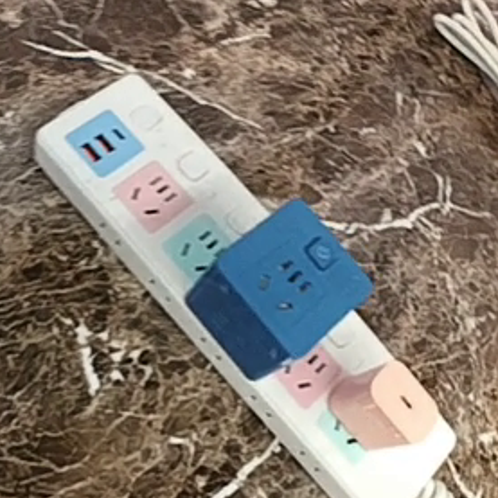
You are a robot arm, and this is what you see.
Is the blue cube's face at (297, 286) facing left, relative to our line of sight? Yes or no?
no
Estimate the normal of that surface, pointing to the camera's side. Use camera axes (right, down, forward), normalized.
x=0.31, y=-0.36, z=-0.88
